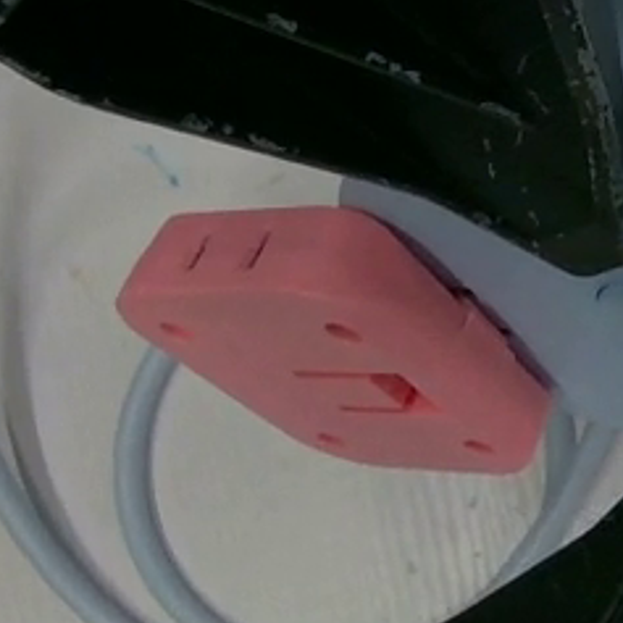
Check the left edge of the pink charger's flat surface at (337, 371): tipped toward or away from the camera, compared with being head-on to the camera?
Away.
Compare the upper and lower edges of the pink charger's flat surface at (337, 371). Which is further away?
Lower.
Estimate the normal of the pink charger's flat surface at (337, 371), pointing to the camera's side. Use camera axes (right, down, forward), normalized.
x=-0.30, y=0.83, z=-0.47
